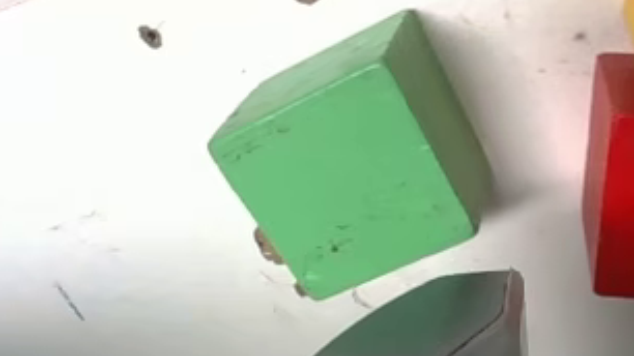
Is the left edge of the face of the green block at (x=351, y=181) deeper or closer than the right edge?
deeper
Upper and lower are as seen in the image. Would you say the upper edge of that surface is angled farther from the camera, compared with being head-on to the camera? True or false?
false
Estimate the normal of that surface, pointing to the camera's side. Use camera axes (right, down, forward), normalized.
x=-0.21, y=0.41, z=-0.89
